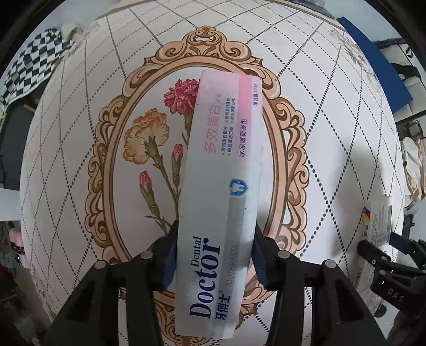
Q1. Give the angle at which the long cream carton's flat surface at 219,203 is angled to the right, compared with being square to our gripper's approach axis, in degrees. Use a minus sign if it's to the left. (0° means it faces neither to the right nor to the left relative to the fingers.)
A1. -1

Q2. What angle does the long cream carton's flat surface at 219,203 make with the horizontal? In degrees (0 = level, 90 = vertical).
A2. 3°.

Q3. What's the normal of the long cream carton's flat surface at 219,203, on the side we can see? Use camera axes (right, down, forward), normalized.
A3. [-0.02, -0.13, -0.99]

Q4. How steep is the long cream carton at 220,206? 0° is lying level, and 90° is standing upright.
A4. 1°.

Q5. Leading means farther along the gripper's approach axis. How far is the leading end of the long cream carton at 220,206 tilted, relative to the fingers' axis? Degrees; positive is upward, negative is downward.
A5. 70

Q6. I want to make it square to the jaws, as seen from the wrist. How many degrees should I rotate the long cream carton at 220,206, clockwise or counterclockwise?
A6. Turn it 6° counterclockwise.

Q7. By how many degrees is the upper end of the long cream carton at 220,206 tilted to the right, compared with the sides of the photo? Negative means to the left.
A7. 6

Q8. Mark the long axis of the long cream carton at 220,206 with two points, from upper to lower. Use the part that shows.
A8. 232,70 and 204,338

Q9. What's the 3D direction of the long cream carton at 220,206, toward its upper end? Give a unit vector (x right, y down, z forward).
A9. [0.10, -0.99, 0.12]

